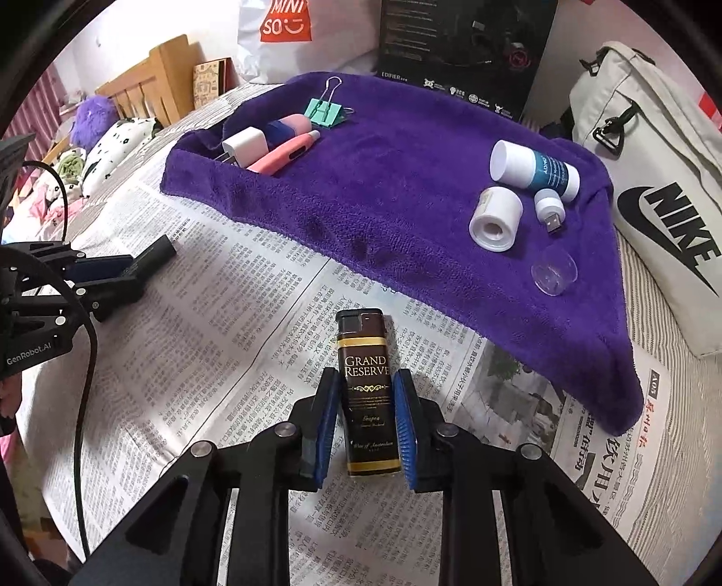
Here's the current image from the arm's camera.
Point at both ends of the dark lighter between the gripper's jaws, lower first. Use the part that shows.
(x=373, y=475) and (x=361, y=308)
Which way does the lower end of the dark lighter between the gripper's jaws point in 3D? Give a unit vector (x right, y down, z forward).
(0.06, 0.88, -0.48)
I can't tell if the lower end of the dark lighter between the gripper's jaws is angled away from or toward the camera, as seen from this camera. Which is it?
toward
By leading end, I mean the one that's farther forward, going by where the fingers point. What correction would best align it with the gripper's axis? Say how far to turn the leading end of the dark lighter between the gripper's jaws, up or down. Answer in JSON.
{"turn": "down", "degrees": 49}
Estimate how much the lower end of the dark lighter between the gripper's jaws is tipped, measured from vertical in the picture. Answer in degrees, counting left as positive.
-4
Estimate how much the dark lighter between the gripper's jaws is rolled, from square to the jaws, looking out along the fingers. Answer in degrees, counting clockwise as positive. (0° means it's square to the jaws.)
-5
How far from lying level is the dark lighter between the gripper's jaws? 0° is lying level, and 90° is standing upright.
1°
